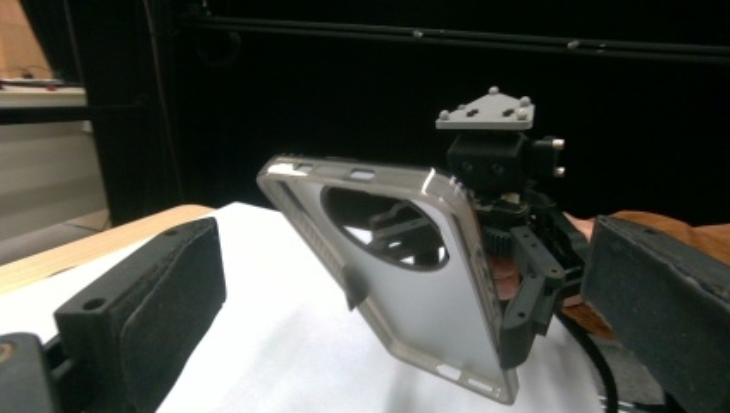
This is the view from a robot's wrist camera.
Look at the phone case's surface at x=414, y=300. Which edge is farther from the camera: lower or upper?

The lower edge.

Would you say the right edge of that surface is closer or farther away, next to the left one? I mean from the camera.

Closer.

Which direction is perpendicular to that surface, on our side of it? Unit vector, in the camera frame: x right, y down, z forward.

(-0.50, 0.73, -0.47)

